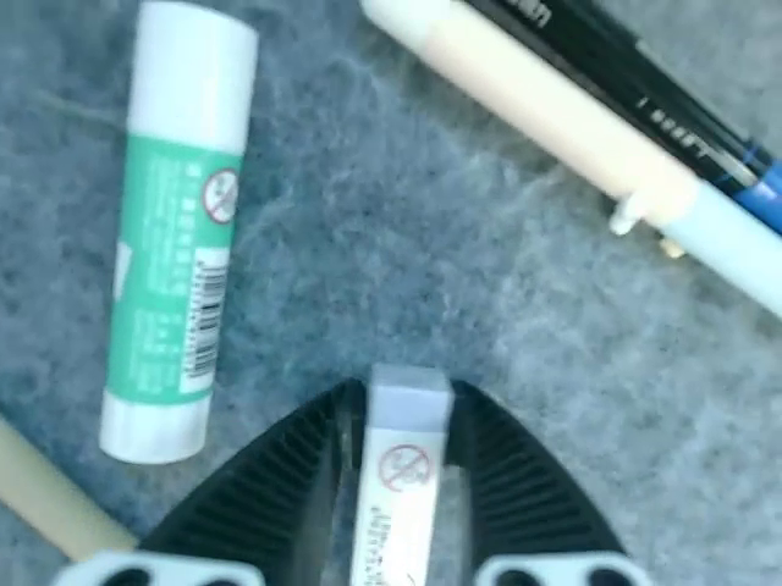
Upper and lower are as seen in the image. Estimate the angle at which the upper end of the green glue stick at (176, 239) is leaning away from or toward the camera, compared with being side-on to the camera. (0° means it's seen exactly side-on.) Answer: 10 degrees toward
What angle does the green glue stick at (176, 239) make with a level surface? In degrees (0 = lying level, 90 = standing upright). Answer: 1 degree
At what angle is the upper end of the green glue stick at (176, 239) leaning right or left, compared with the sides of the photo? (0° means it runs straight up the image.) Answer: 5 degrees right
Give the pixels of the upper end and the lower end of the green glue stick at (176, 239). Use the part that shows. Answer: (195, 5) and (156, 463)
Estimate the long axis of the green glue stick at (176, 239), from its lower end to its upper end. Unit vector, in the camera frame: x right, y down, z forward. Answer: x=0.16, y=-0.97, z=-0.19
